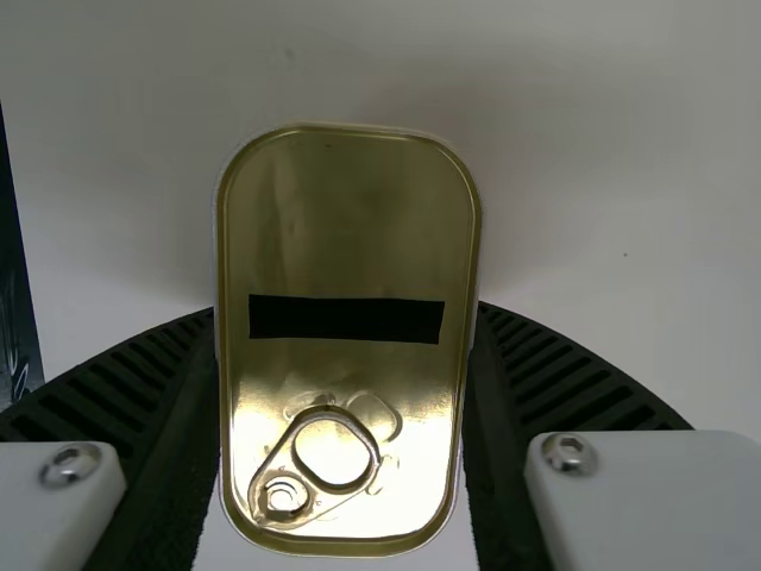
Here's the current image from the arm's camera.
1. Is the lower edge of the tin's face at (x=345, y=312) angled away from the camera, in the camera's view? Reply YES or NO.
YES
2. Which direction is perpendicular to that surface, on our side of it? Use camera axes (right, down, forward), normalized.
x=0.04, y=0.23, z=-0.97
